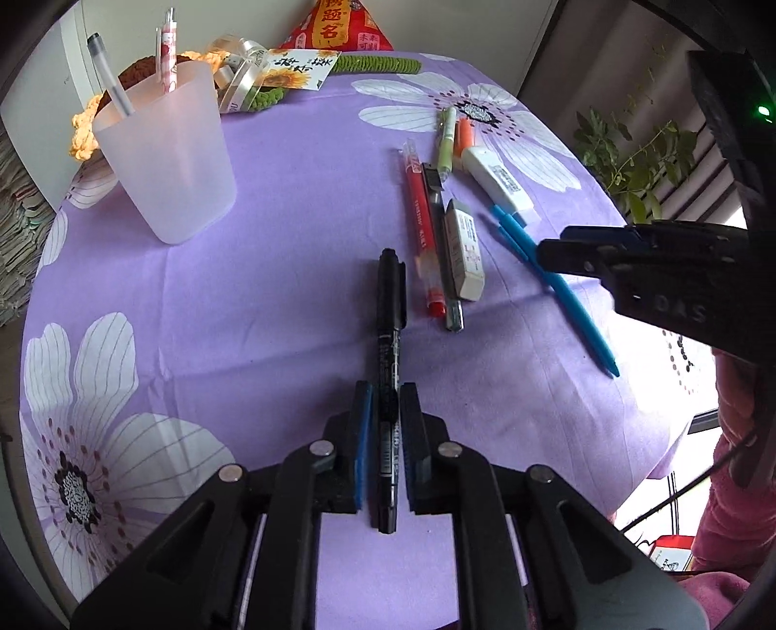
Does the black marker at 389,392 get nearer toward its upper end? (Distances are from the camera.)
No
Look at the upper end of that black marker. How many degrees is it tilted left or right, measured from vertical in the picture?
Right by 1°
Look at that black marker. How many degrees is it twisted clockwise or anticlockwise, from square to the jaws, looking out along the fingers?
Clockwise by 2°
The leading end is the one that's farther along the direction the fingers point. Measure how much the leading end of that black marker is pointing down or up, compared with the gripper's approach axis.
Up by 53°
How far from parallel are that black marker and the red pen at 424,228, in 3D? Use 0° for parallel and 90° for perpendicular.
5°
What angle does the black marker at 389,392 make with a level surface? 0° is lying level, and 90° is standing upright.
1°
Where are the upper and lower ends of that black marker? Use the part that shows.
392,248 and 385,533
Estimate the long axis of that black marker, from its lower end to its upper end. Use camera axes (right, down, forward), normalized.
(0.03, -0.92, 0.38)
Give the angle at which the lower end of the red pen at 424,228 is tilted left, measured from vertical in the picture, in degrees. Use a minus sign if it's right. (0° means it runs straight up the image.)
-9
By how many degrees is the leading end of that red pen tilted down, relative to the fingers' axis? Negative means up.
-53
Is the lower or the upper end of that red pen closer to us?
Lower
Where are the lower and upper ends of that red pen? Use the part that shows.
436,317 and 408,139
